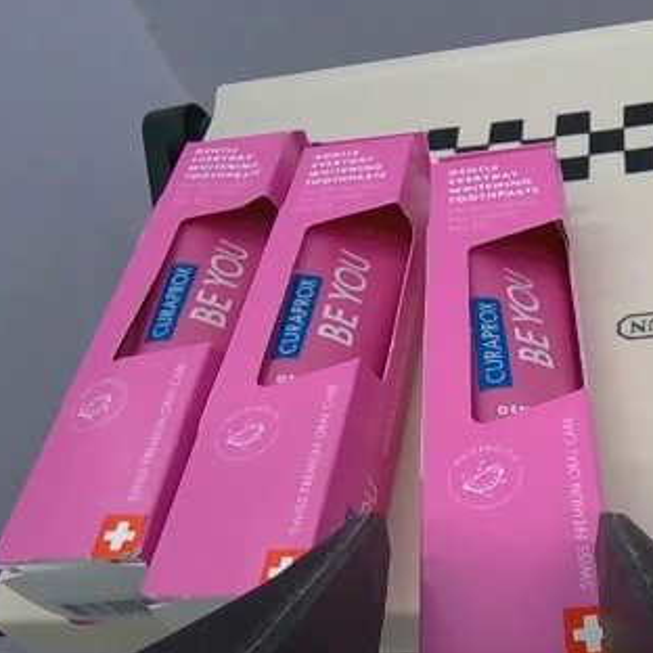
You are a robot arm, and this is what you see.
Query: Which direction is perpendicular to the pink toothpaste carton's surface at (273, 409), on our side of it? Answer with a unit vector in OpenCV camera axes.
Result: [-0.33, -0.70, -0.63]
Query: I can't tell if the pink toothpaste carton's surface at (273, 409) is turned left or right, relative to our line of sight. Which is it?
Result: Left.
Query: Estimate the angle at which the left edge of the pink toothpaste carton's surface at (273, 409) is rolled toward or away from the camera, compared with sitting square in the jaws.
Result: 9 degrees away.
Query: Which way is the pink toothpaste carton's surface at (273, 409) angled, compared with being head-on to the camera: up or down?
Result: Up.
